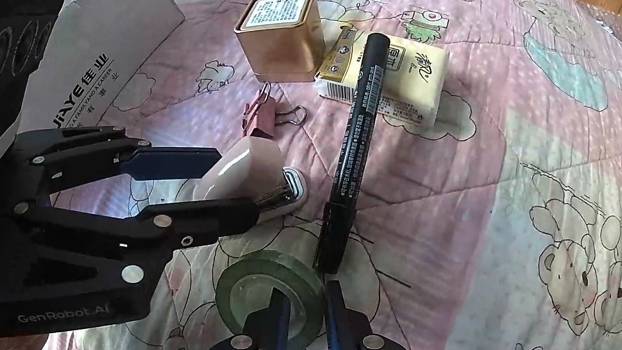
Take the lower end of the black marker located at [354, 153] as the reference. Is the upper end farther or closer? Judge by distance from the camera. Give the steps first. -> Ends: upper [380, 33]; lower [323, 272]
Axis, lower to upper (right, down, forward): (0.25, -0.96, 0.11)
Result: Farther
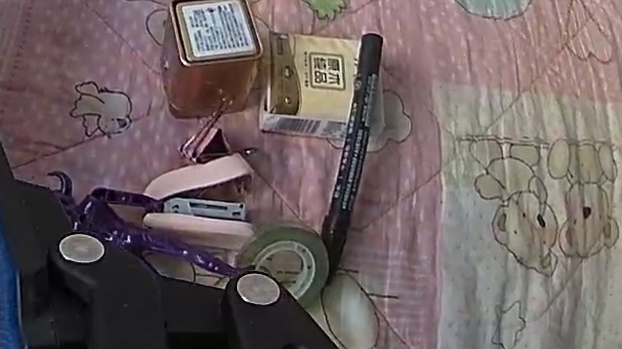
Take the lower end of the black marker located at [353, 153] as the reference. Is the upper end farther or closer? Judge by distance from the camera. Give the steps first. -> Ends: upper [371, 33]; lower [323, 272]
Axis, lower to upper (right, down, forward): (0.21, -0.95, 0.23)
Result: Farther
